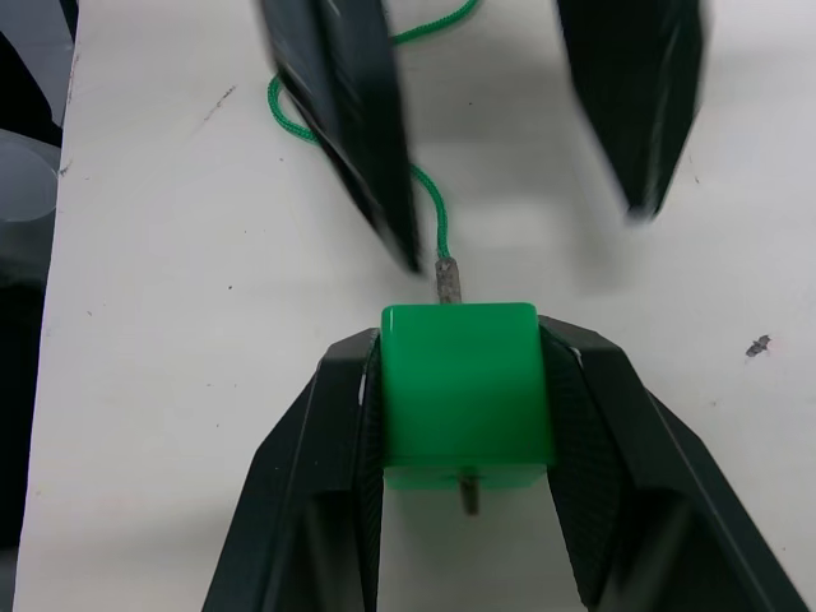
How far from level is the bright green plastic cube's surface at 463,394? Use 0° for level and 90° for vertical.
2 deg.

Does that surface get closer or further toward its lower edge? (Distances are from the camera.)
Closer.

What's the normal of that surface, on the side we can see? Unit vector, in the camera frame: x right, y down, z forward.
(-0.04, -0.39, -0.92)

